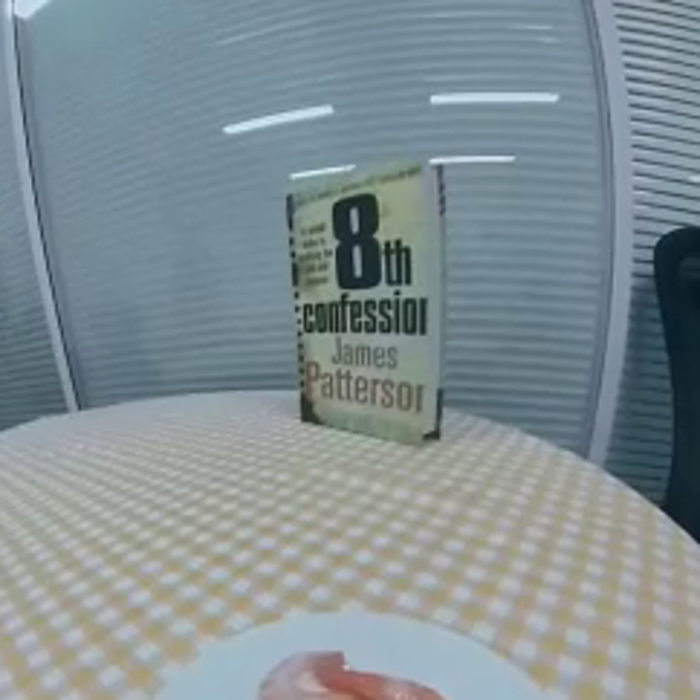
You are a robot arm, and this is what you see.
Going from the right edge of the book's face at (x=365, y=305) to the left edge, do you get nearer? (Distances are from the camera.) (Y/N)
N
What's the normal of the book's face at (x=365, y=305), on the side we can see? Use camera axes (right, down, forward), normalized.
x=-0.65, y=0.10, z=-0.75
